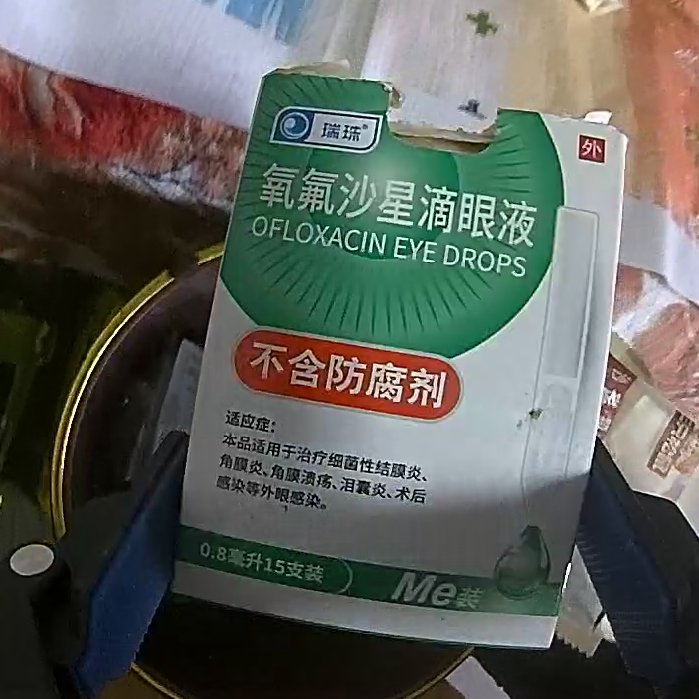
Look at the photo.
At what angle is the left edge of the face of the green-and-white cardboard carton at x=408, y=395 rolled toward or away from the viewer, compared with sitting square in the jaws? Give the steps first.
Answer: Normal (right, down, forward): x=-0.07, y=-0.04, z=-1.00
Line between the fingertips: x=1.00, y=0.01, z=-0.03
Result: 2 degrees away from the viewer
